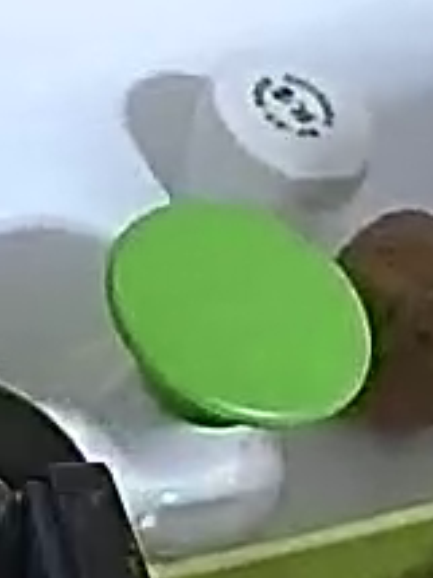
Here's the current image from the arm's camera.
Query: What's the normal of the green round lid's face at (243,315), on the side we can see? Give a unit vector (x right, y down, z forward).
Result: (0.36, -0.62, -0.70)
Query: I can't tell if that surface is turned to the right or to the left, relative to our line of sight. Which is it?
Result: right
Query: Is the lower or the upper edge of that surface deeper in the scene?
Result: upper
